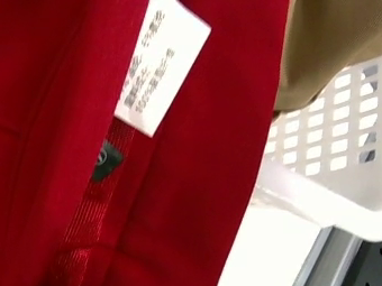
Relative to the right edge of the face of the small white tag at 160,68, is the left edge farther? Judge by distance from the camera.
no
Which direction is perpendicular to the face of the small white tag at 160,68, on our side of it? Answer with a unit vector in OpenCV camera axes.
x=0.43, y=0.22, z=-0.88
